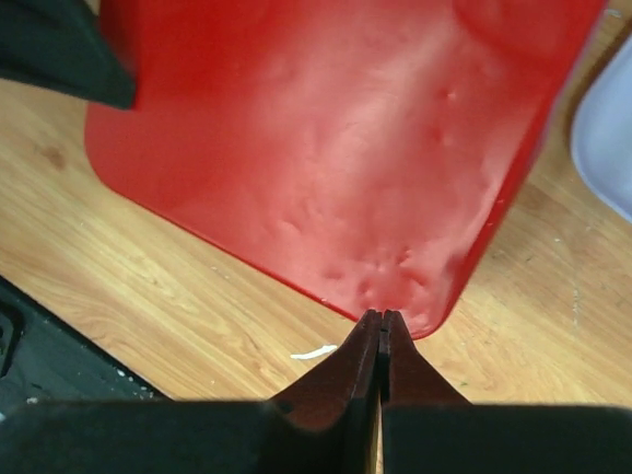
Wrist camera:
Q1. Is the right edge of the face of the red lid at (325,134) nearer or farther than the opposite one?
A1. Nearer.

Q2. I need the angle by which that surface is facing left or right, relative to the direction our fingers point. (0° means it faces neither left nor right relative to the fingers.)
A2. 16 degrees left.

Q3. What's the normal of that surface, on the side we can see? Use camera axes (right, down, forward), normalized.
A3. x=-0.41, y=0.20, z=-0.89

